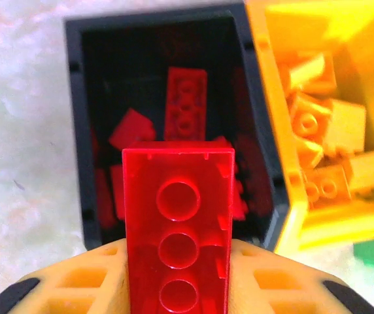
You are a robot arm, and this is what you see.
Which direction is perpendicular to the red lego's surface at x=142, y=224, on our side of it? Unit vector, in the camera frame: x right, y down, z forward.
[0.05, 0.12, -0.99]
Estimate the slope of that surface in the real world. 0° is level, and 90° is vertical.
16 degrees
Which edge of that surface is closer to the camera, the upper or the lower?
upper
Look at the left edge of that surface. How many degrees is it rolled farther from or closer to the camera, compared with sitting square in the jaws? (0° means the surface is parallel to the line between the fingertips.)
closer by 1 degree
